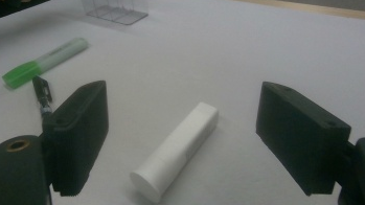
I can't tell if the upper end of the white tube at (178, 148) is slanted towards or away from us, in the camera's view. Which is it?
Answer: away
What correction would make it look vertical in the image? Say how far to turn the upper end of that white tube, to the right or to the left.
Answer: turn it left by 39°
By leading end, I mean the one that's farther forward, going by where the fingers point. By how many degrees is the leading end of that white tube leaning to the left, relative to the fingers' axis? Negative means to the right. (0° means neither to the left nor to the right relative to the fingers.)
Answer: -38
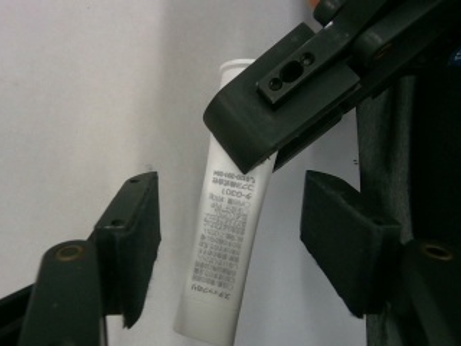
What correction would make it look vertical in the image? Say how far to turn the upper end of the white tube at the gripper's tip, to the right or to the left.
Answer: turn it left by 11°
